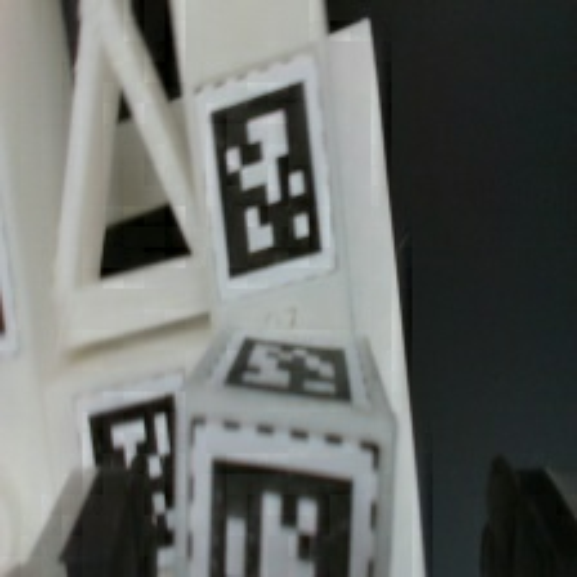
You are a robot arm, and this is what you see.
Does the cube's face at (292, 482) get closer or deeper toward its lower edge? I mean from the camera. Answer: deeper
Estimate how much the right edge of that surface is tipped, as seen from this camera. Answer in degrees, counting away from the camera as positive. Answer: -3
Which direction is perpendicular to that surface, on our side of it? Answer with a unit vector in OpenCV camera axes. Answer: x=-0.06, y=0.11, z=-0.99
